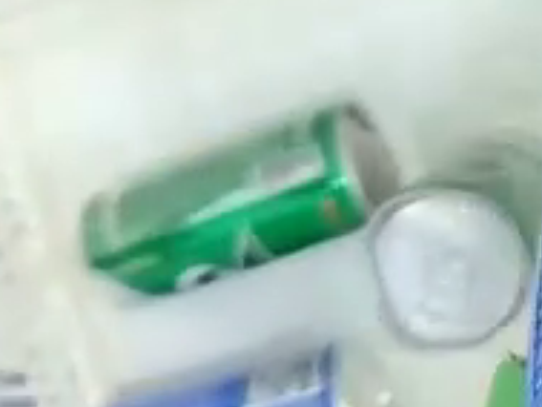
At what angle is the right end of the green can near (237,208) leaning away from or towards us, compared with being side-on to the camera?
27 deg towards
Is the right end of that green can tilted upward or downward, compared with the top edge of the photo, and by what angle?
21 deg up
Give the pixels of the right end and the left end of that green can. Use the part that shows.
(387,152) and (88,264)
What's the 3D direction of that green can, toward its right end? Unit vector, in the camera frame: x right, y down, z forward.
[0.86, -0.31, -0.41]
